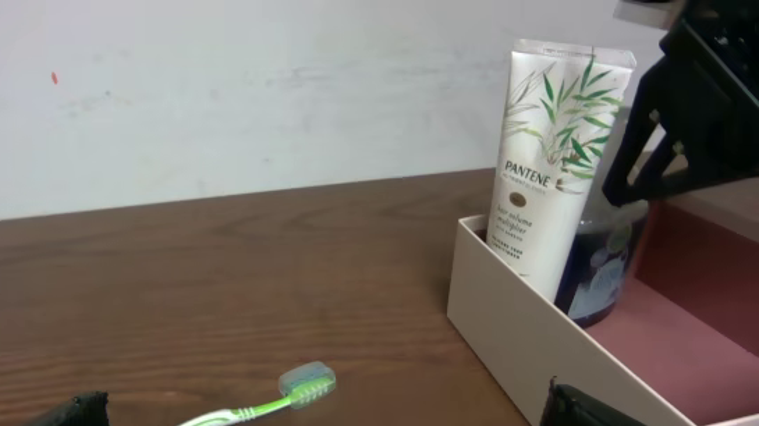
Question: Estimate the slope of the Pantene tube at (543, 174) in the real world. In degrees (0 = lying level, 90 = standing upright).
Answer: 86°

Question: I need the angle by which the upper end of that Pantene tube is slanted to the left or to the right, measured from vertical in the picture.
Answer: right by 12°

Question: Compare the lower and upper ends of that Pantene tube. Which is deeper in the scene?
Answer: lower

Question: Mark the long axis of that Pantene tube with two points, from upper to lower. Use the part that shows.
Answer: (570, 40) and (518, 293)

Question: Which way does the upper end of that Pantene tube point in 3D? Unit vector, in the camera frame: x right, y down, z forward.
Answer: (0.03, -0.92, -0.39)

